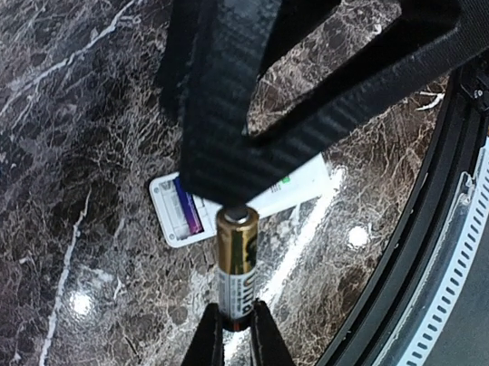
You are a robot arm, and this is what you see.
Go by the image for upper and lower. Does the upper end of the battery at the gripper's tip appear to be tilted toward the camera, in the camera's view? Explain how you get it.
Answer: Ends: upper (238,206); lower (236,331)
Axis, lower to upper (right, down, forward): x=0.02, y=-0.89, z=-0.46
Result: yes
